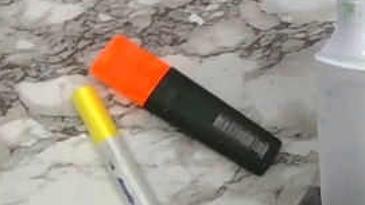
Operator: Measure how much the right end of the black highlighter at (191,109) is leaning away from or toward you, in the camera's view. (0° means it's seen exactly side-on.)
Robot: 3 degrees toward
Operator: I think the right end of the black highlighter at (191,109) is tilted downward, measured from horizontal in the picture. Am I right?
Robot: yes
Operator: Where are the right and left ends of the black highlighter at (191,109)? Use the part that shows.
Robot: (274,159) and (100,53)
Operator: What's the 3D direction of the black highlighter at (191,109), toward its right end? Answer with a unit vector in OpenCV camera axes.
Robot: x=0.84, y=0.54, z=-0.07
